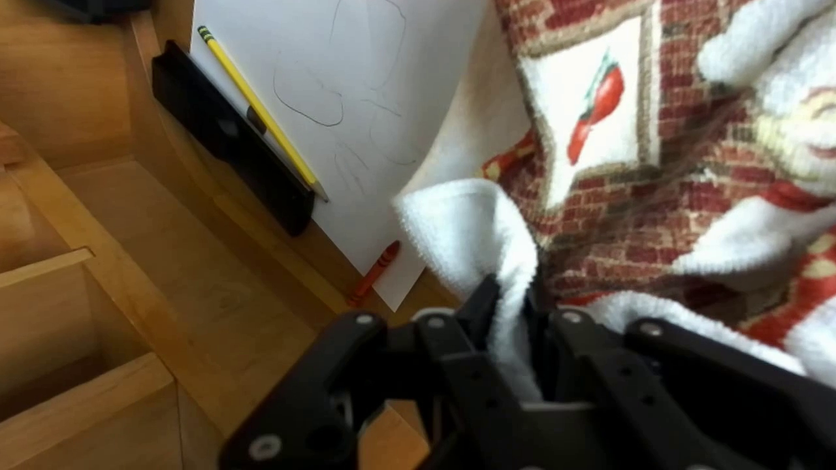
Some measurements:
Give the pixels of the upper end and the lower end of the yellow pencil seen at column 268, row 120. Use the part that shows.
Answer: column 199, row 27 and column 327, row 201
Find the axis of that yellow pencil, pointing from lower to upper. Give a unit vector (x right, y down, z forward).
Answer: (-0.59, -0.79, 0.14)
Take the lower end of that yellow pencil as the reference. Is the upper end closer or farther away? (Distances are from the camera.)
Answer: farther away
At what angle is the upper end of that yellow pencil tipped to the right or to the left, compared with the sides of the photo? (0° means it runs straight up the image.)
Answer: to the left by 36 deg
